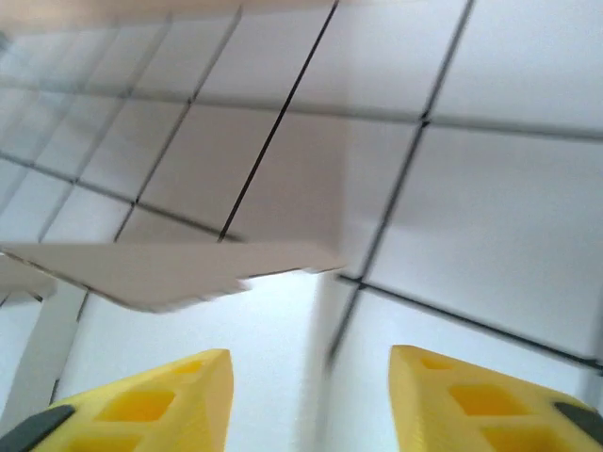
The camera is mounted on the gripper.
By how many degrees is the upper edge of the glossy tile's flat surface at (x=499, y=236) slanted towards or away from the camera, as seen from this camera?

21 deg away from the camera

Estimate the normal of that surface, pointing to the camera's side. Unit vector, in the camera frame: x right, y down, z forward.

[-0.42, -0.38, -0.82]

